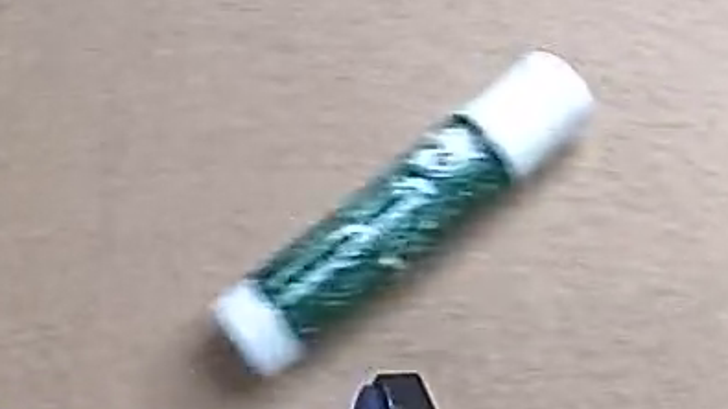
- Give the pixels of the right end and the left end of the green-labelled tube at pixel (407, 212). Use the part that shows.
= (578, 74) and (232, 345)
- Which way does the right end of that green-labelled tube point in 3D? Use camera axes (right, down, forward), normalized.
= x=0.78, y=-0.60, z=0.17
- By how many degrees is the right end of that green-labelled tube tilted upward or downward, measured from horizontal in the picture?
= upward by 38°
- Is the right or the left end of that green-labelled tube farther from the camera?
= the right end
